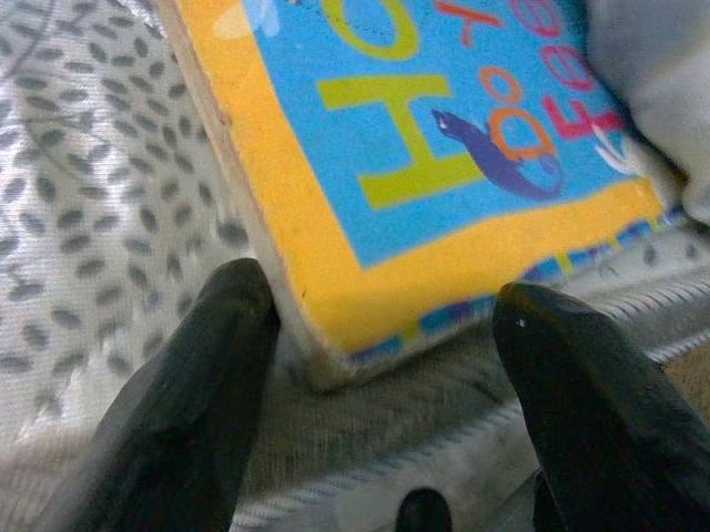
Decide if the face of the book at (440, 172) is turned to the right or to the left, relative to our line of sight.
Right.

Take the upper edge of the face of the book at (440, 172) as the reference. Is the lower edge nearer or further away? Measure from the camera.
Nearer.

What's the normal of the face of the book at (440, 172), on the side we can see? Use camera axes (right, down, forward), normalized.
x=0.41, y=-0.30, z=-0.86

